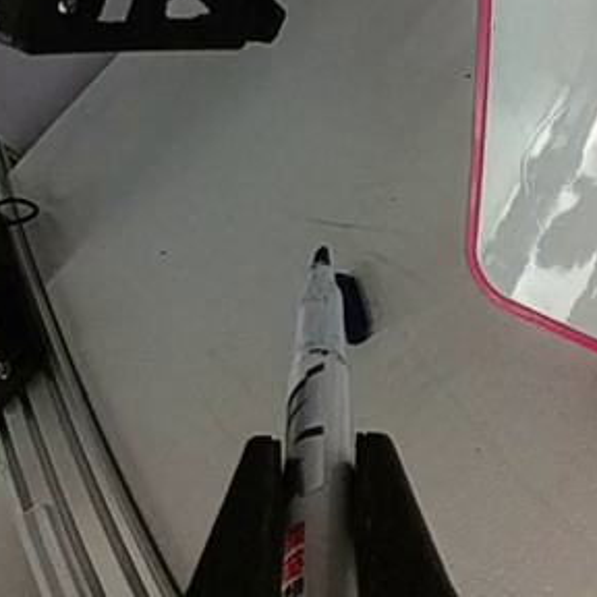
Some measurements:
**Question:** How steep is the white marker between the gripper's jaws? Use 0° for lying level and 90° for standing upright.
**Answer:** 28°.

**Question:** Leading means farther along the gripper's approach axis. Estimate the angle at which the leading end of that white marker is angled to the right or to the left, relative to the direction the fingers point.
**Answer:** 1° right.

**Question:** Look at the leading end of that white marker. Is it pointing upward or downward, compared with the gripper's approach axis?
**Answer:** Down.

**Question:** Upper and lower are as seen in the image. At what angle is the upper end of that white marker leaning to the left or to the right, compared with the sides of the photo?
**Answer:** 1° right.

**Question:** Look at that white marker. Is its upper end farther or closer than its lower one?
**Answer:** Farther.

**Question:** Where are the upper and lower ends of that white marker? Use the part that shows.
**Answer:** <324, 249> and <317, 596>

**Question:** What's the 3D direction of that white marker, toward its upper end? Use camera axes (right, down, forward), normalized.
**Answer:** x=0.04, y=-0.56, z=0.83

